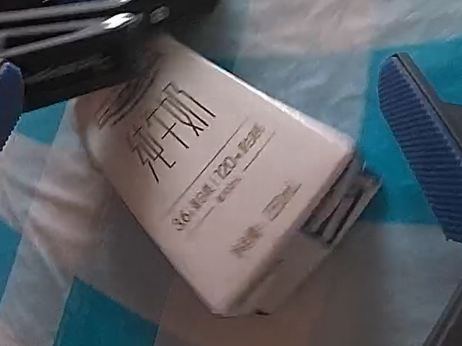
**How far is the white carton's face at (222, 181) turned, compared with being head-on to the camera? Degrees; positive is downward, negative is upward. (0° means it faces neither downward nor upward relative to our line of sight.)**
-19

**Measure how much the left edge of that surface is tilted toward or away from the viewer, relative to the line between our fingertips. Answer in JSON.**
{"direction": "away", "degrees": 39}

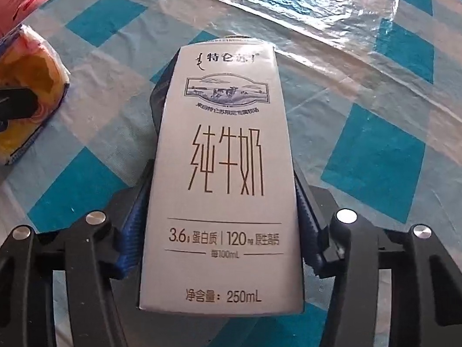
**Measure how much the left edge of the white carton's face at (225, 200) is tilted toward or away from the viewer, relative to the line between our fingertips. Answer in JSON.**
{"direction": "toward", "degrees": 3}

